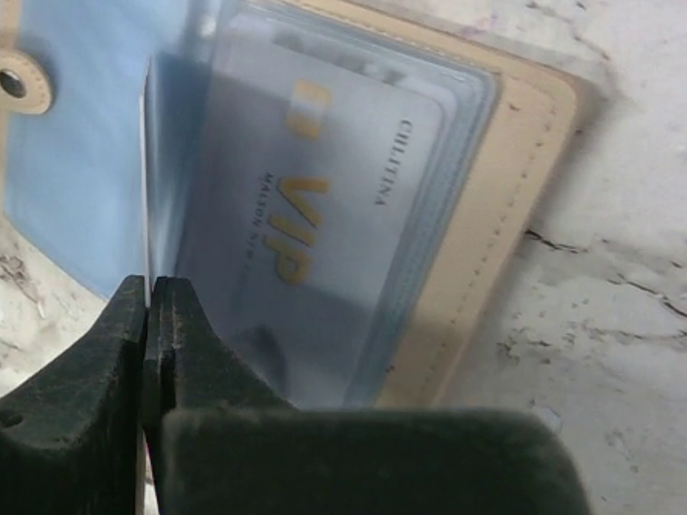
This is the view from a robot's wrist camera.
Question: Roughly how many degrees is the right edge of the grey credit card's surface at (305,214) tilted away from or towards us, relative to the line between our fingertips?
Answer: Towards us by 39 deg.

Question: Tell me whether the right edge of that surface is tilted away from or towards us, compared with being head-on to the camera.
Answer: Towards us.

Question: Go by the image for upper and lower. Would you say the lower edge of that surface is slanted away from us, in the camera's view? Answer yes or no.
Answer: Yes.

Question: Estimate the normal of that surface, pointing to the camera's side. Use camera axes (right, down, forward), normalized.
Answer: x=-0.43, y=0.27, z=-0.86

